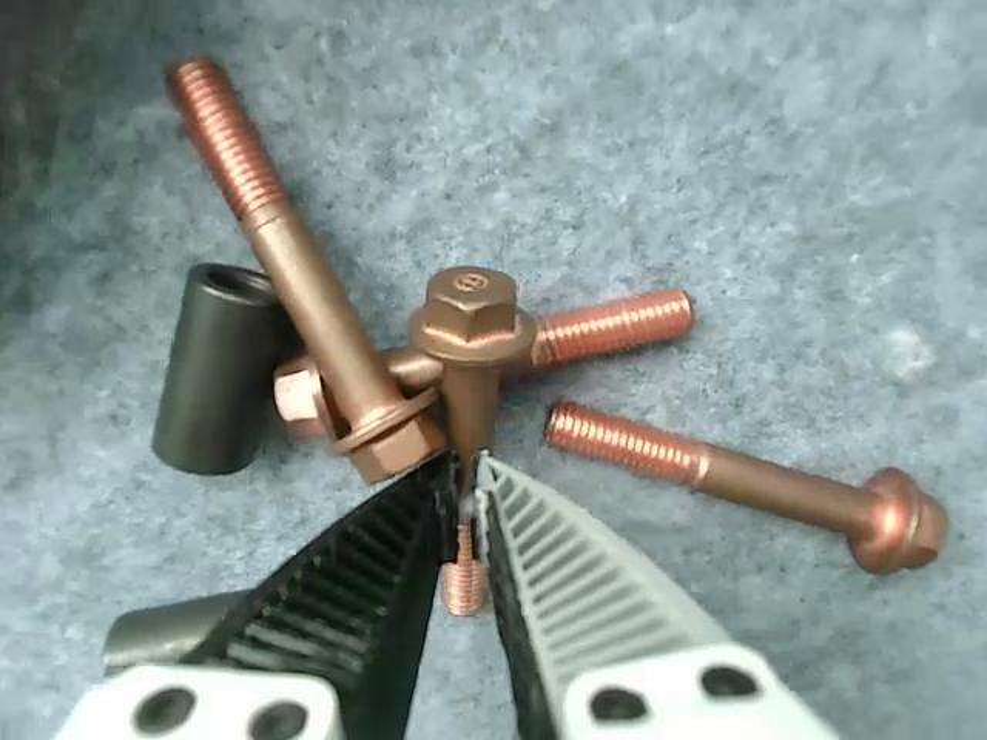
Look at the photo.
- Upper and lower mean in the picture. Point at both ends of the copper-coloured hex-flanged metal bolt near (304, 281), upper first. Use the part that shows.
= (186, 62) and (405, 469)
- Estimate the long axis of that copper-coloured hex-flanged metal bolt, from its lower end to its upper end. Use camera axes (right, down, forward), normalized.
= [-0.47, -0.88, 0.00]
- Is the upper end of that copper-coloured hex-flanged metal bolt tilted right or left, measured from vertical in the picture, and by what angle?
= Left by 28 degrees.
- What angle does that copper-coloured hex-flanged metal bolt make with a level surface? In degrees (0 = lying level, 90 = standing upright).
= 15 degrees.
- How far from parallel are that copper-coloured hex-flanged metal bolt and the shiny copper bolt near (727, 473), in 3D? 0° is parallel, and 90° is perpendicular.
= 44 degrees.
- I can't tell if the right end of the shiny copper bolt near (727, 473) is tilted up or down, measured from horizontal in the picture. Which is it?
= Down.
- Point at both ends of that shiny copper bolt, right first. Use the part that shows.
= (944, 542) and (548, 417)
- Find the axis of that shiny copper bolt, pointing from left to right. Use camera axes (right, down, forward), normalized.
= [0.95, 0.30, -0.01]
